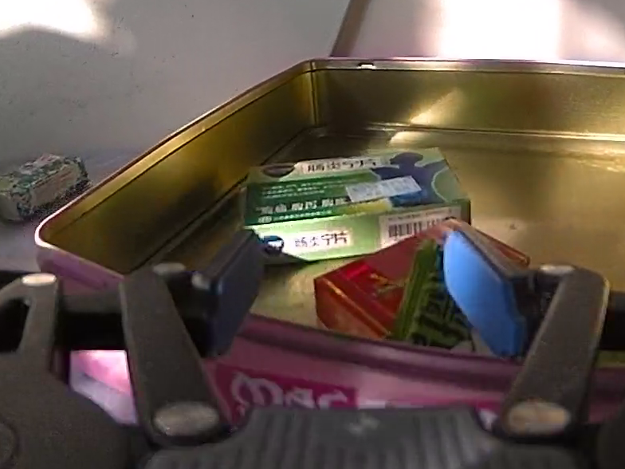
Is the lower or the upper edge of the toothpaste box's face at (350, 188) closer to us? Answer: lower
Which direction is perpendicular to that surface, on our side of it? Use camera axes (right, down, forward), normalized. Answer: [-0.10, -0.84, -0.53]
